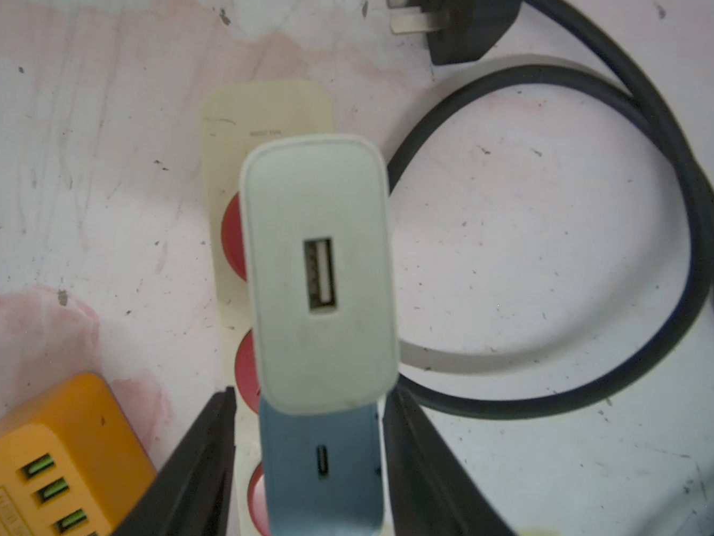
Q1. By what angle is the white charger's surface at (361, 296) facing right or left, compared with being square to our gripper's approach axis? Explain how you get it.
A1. Normal (right, down, forward): [0.17, 0.20, -0.96]
Fingers: [-0.11, -0.58, 0.81]
Result: 3° right

